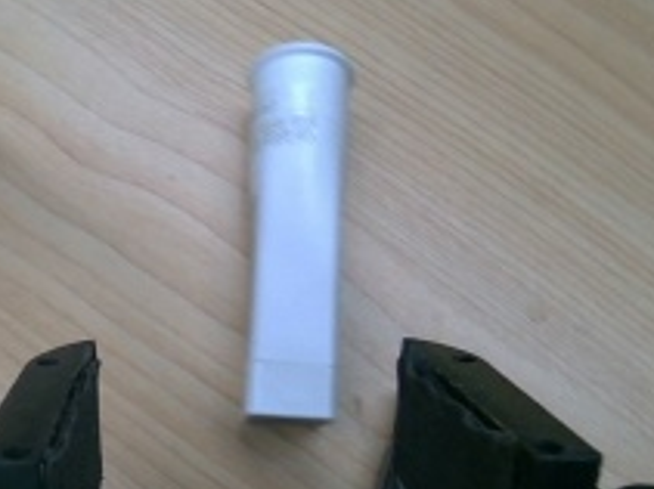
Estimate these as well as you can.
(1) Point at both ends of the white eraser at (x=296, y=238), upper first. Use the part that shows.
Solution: (x=299, y=44) and (x=294, y=418)
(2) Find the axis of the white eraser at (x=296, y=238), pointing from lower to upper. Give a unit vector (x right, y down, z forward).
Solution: x=-0.01, y=-0.94, z=0.34
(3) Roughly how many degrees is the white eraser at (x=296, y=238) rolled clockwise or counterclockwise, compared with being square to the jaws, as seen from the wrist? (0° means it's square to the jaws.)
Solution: CW by 3 degrees
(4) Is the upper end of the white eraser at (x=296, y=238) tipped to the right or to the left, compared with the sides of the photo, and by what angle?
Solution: right by 1 degree
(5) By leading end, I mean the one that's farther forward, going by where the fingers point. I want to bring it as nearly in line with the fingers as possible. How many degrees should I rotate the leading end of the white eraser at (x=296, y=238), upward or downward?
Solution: turn it down by 60 degrees
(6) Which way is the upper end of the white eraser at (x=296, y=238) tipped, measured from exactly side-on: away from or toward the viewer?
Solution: away
